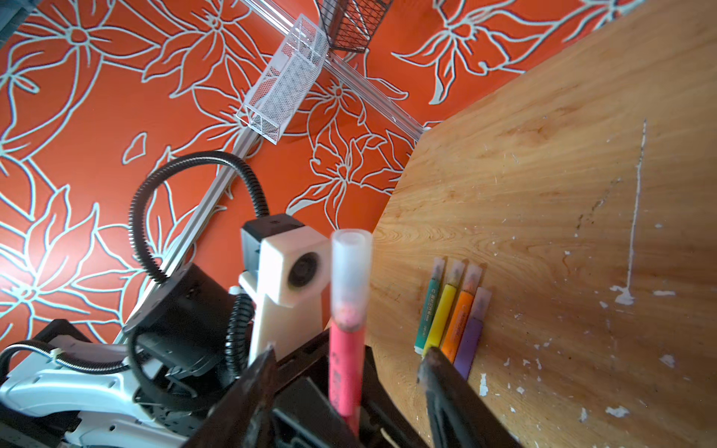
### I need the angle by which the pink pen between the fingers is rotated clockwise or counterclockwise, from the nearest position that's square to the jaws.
Clockwise by 3 degrees

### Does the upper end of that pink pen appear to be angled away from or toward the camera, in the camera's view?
Toward

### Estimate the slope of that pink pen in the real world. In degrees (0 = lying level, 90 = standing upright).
31 degrees

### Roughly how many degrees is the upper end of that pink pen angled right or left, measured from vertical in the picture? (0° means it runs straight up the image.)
Right by 3 degrees

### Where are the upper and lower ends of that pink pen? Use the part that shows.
(x=353, y=229) and (x=342, y=434)

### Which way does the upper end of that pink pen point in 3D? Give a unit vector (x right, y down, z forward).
(0.06, -0.94, -0.33)

